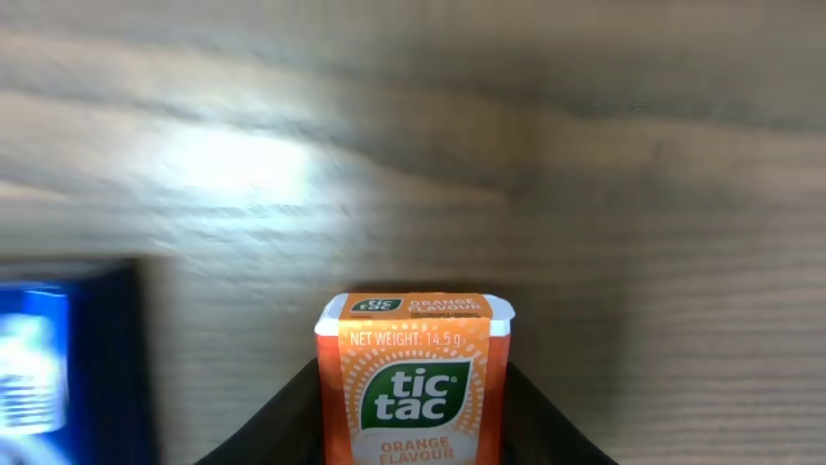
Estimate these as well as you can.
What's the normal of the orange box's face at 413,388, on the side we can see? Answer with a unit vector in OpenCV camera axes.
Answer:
(0.08, 0.17, -0.98)
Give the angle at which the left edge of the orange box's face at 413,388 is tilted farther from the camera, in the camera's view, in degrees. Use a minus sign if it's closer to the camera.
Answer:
-5
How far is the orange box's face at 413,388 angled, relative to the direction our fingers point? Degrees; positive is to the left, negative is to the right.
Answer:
-7
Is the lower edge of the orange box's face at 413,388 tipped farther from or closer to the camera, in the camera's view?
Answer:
Farther
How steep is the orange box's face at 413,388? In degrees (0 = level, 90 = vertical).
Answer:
1°
